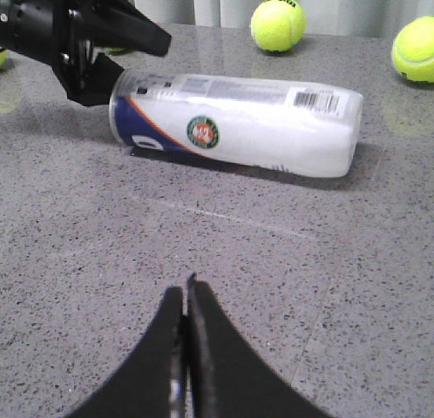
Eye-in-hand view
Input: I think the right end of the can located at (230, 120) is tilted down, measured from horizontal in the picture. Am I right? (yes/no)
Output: yes
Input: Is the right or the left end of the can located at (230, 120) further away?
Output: the left end
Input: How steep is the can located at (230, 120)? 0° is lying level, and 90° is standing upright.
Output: 3 deg
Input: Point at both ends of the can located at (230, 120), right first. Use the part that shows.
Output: (356, 142) and (110, 99)
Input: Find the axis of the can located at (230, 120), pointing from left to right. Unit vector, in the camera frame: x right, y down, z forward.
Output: x=0.93, y=0.24, z=-0.27
